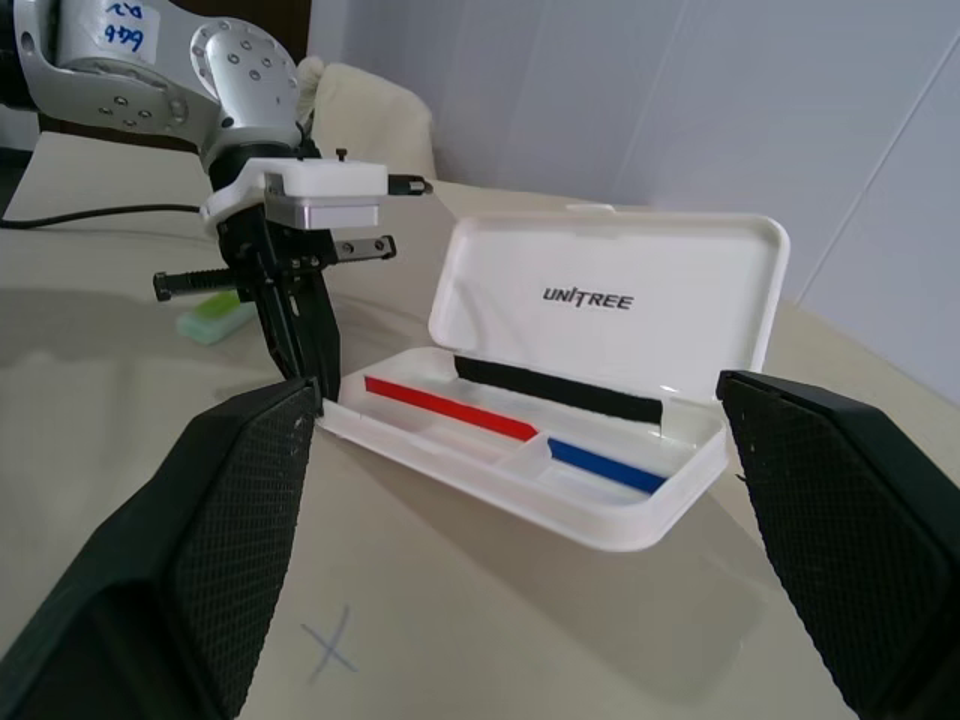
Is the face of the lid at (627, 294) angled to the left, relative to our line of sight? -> Yep
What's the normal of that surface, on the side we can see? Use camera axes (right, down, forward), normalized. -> x=-0.67, y=-0.03, z=-0.74
